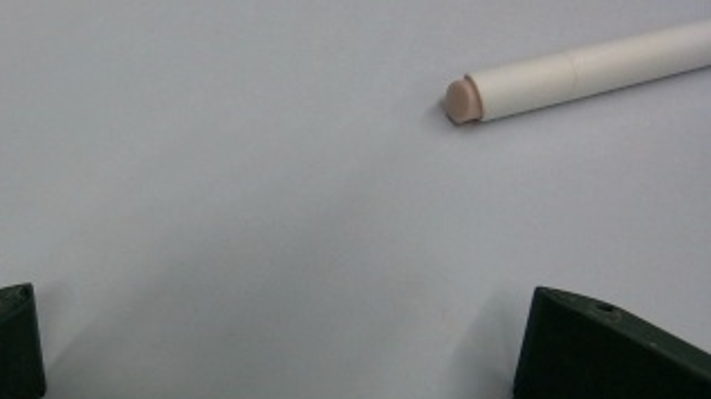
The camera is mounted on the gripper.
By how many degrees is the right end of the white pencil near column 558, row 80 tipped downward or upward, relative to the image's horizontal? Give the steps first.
Ends: right column 710, row 44; left column 444, row 105
Result: up by 13 deg
